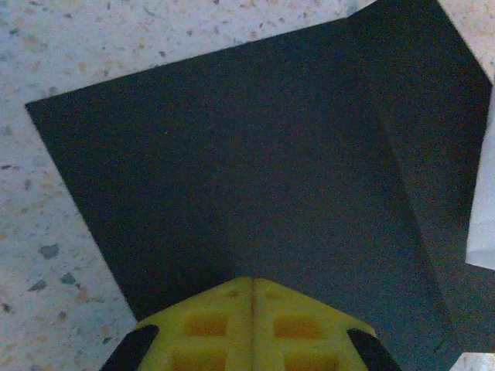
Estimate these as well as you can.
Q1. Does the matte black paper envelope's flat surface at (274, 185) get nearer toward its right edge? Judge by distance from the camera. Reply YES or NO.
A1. NO

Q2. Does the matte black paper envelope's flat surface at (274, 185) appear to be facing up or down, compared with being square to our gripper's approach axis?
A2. Up

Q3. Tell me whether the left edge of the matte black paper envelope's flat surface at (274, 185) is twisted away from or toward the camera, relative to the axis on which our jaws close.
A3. Toward

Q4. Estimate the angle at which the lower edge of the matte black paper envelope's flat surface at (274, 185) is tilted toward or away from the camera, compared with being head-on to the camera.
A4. 4° toward

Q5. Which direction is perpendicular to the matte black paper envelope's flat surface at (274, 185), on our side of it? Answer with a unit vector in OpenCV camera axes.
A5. x=0.43, y=-0.06, z=-0.90

